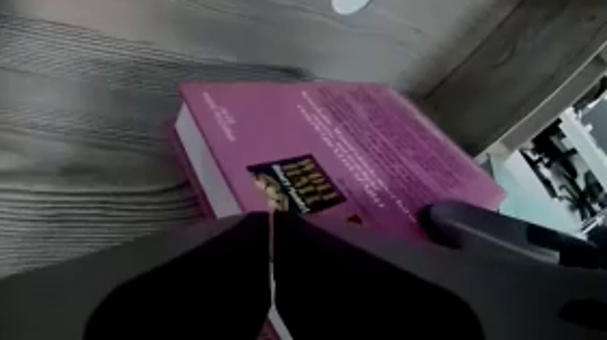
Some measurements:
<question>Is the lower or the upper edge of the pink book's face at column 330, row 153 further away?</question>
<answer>upper</answer>
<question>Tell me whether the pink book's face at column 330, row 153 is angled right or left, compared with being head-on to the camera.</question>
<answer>right</answer>
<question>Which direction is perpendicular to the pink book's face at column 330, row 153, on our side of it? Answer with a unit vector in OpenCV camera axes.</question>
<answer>[0.43, -0.59, -0.68]</answer>
